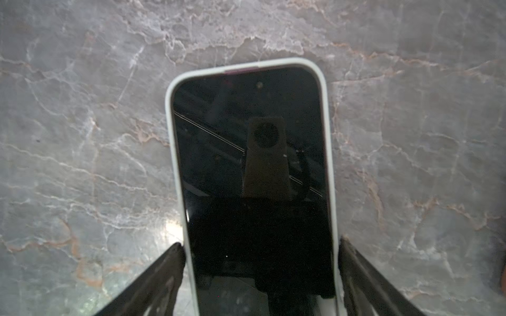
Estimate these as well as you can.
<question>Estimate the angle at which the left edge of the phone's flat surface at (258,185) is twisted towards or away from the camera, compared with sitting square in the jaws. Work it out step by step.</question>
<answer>Normal (right, down, forward): (-0.07, 0.06, -1.00)
Line between the fingertips: (1.00, 0.00, -0.03)
Result: Away from the camera by 3°</answer>
